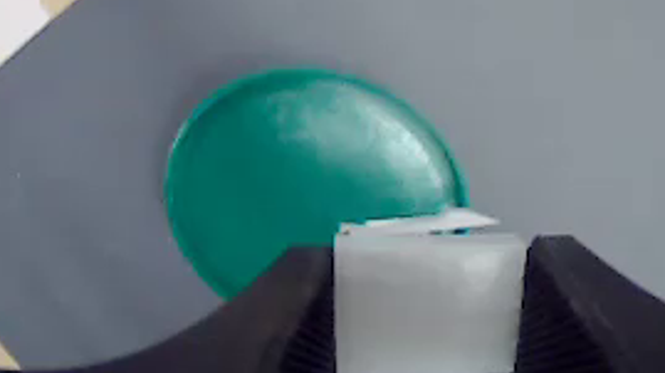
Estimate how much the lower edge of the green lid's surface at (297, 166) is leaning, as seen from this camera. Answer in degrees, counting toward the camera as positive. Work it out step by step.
Normal (right, down, forward): x=-0.12, y=0.15, z=-0.98
Result: -7

